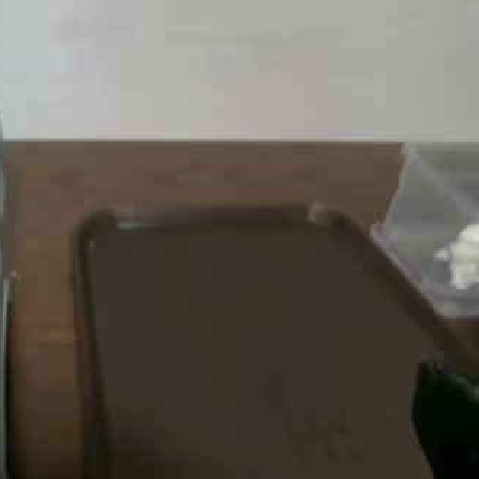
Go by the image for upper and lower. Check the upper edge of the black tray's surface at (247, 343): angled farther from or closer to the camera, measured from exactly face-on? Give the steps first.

Normal (right, down, forward): x=0.18, y=-0.80, z=-0.58
Result: Farther from the camera.

